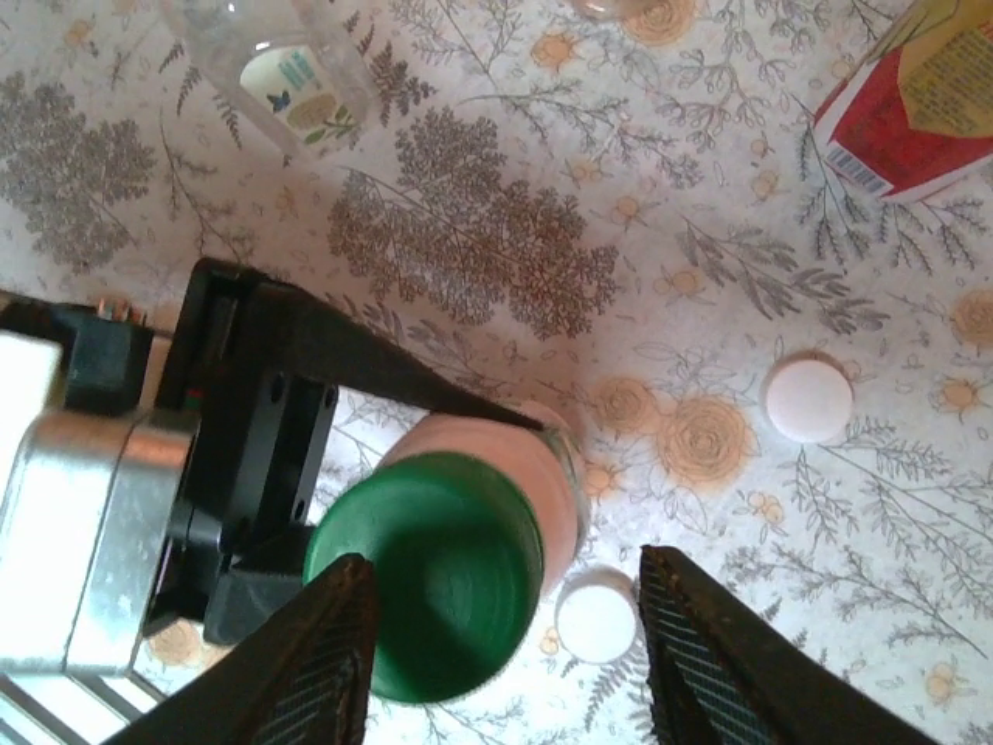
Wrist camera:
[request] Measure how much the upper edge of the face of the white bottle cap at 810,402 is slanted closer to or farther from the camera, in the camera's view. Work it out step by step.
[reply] Normal (right, down, forward): [-0.13, -0.08, -0.99]
Result: 2° farther.
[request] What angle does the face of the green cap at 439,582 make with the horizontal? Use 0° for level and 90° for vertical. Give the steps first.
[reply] Normal (right, down, forward): [-0.07, -0.07, -1.00]
Up: [-0.11, -0.07, -0.99]
Result: 3°.
